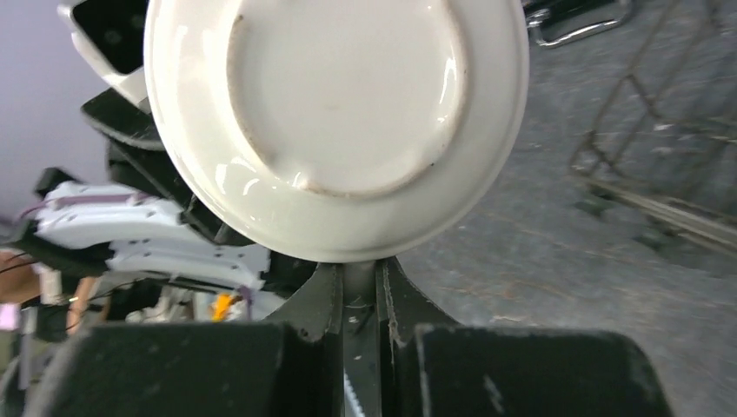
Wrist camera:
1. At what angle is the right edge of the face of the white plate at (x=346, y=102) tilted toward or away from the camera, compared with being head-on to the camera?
2° away
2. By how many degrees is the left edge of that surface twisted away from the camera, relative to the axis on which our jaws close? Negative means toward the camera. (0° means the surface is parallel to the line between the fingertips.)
-5
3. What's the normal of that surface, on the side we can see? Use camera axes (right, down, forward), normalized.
x=0.09, y=0.23, z=-0.97
